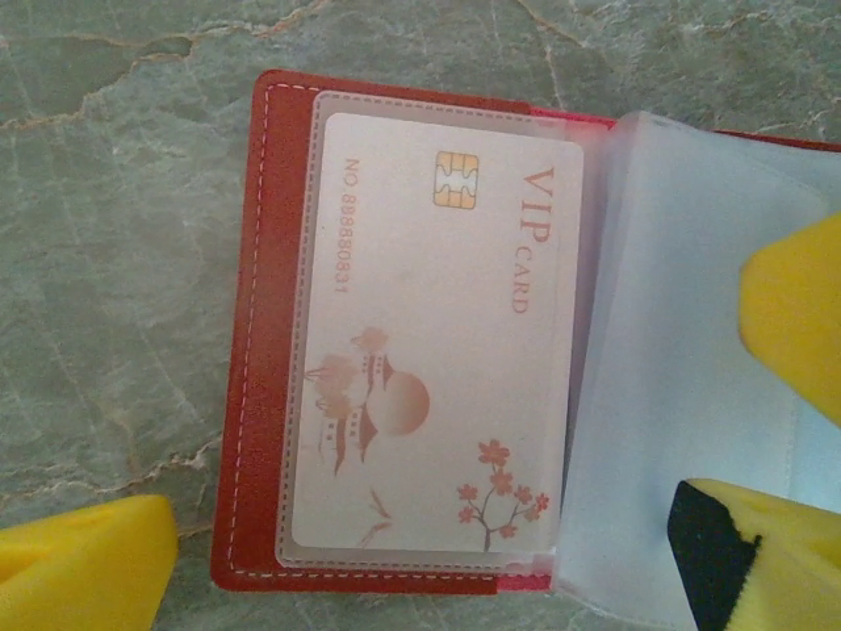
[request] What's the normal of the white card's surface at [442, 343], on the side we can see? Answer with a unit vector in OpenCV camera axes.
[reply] [0.09, -0.04, -0.99]
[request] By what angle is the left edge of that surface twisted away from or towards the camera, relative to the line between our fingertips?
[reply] 6° towards the camera.
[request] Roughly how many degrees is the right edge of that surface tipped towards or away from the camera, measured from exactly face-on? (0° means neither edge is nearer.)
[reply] 8° away from the camera.
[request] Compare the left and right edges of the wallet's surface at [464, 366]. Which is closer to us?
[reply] The left edge.
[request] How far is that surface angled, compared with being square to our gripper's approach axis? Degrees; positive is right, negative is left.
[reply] 6
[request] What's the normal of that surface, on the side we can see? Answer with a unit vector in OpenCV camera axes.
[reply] [0.07, -0.04, -1.00]
